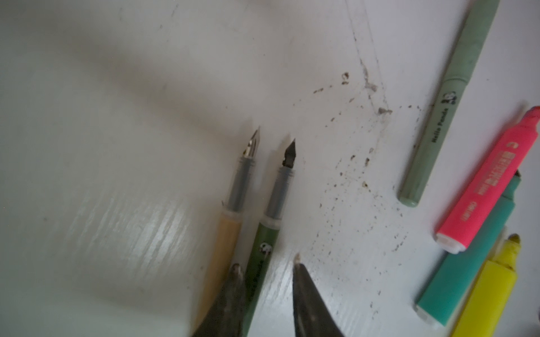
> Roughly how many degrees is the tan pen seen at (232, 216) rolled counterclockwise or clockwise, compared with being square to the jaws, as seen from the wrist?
CW by 18°
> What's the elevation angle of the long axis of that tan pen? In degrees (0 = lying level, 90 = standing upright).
2°
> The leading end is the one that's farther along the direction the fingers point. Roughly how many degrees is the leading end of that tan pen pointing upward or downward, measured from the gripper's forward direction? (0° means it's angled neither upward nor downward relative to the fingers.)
up by 61°
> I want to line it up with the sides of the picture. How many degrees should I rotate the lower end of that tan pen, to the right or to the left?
turn it right by 15°
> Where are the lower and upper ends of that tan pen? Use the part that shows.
(200, 331) and (256, 128)
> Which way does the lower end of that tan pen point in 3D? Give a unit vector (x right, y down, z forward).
(-0.28, 0.96, -0.04)
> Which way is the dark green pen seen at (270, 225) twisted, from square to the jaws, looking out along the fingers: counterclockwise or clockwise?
CW
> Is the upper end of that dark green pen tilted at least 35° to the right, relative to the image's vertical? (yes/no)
no
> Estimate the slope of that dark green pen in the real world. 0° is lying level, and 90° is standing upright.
1°
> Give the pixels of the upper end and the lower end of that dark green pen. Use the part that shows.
(294, 140) and (238, 333)
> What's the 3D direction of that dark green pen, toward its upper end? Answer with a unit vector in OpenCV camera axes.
(0.30, -0.95, 0.02)
